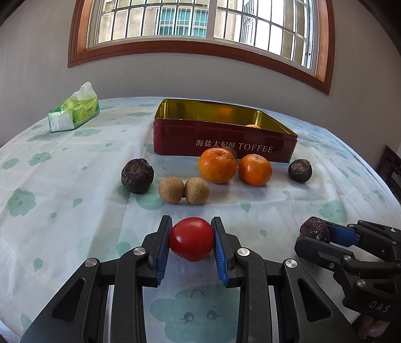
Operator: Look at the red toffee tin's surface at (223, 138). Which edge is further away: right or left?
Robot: the right edge
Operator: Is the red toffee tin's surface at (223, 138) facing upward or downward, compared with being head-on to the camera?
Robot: downward
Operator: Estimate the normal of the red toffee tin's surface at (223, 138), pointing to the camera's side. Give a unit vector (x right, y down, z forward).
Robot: (0.12, 0.54, -0.83)
